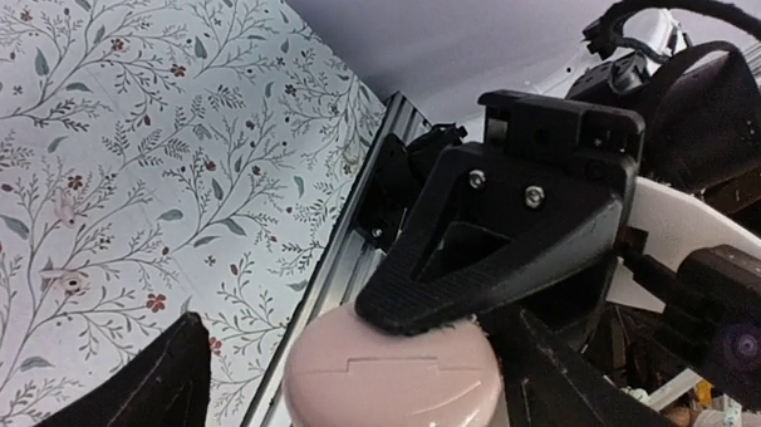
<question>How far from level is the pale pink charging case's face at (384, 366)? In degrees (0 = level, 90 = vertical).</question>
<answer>53°</answer>
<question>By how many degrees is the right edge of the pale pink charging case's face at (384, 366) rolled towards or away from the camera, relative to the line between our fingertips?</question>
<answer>towards by 2°</answer>
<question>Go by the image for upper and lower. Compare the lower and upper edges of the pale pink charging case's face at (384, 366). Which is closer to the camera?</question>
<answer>lower</answer>
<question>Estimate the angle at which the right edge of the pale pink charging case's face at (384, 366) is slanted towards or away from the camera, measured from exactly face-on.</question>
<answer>0°</answer>
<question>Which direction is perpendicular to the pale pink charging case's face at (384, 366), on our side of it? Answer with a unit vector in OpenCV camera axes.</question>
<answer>[-0.01, -0.85, -0.52]</answer>
